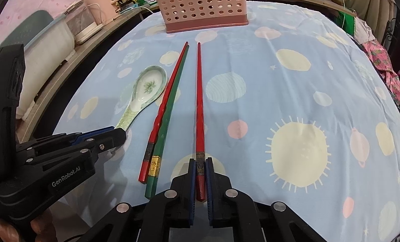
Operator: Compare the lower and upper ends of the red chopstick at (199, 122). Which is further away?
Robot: The upper end
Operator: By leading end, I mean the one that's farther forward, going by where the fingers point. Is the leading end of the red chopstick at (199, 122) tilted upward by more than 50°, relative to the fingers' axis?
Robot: No
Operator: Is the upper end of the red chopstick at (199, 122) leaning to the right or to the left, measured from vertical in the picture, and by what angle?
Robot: To the left by 1°
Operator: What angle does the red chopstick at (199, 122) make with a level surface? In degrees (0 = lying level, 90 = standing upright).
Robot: 2°
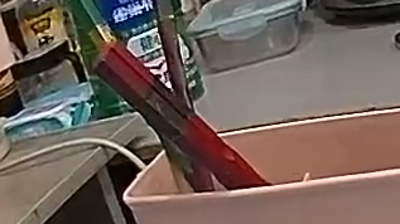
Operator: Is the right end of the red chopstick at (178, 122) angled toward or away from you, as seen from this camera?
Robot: Away from me
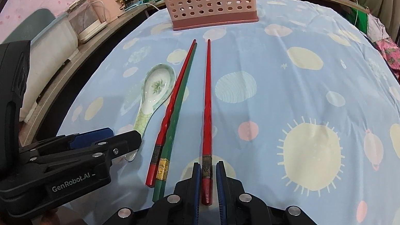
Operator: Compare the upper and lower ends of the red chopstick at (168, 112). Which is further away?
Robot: The upper end
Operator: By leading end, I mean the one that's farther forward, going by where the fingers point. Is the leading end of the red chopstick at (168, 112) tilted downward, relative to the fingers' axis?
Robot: No
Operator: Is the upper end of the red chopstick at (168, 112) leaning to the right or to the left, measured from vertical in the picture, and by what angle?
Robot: To the right by 18°
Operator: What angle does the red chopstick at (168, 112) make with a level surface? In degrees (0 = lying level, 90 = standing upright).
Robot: 1°
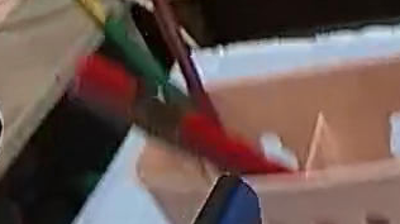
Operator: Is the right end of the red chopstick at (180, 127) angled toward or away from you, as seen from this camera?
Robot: Away from me
